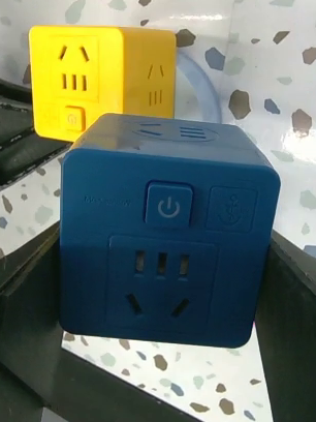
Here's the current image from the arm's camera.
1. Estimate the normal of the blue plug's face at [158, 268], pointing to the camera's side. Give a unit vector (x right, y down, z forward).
[-0.01, 0.35, -0.94]
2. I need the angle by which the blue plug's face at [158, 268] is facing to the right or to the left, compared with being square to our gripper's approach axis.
0°
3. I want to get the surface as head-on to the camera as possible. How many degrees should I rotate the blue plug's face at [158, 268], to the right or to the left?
turn it right by 1°
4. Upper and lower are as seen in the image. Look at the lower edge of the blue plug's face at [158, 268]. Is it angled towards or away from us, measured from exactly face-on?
away
